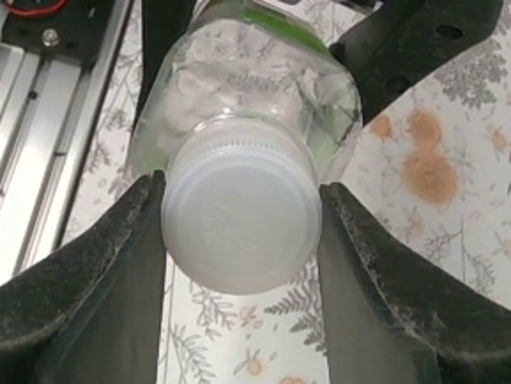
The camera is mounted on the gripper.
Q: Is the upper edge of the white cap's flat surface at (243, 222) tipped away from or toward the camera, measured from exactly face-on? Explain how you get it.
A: Normal (right, down, forward): (0.04, 0.30, -0.95)
Result: Toward the camera
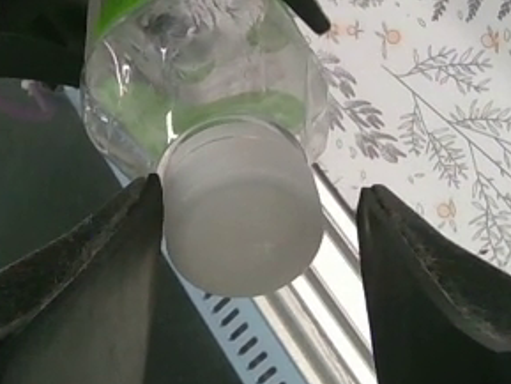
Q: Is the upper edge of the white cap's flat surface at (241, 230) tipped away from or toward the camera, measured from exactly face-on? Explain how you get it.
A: Normal (right, down, forward): (0.09, 0.49, -0.87)
Result: Toward the camera
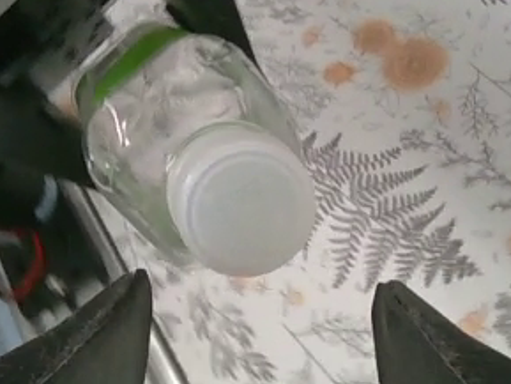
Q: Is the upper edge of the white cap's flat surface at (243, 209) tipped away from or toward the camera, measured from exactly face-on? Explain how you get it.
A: Normal (right, down, forward): (0.18, 0.17, -0.97)
Result: Toward the camera
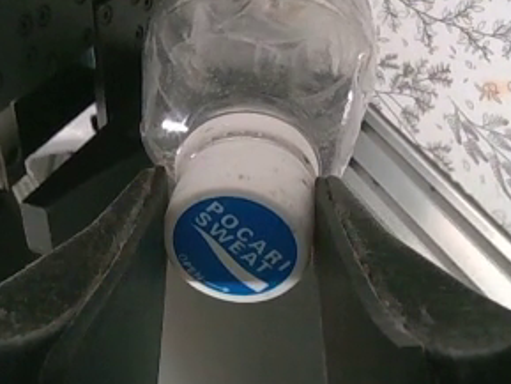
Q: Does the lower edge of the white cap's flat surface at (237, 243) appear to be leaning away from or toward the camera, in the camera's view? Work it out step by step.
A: Normal (right, down, forward): (-0.08, 0.46, -0.88)
Result: Away from the camera
